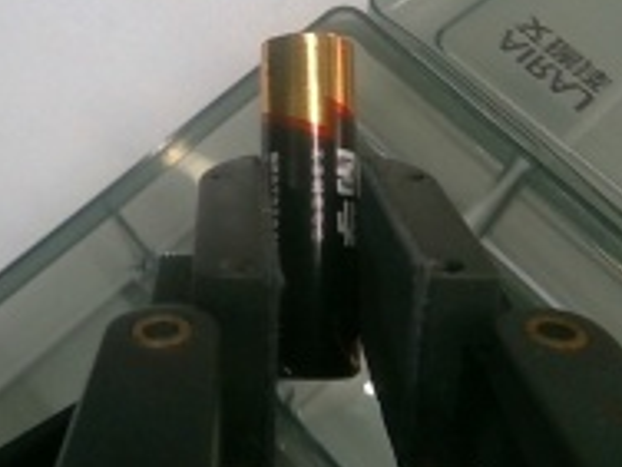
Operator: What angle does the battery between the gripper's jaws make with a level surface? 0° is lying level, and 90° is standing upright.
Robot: 14 degrees.
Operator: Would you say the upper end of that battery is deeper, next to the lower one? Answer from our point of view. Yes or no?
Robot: Yes.
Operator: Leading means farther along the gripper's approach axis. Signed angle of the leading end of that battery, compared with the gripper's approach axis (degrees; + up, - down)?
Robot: 63
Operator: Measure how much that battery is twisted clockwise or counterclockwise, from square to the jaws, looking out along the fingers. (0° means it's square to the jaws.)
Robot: 3 degrees counterclockwise.
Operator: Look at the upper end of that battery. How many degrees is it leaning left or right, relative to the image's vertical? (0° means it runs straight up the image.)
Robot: 3 degrees left.
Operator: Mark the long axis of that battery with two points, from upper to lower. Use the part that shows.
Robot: (304, 33) and (323, 376)
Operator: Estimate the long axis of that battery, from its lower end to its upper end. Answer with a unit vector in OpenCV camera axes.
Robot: x=-0.05, y=-0.99, z=0.10
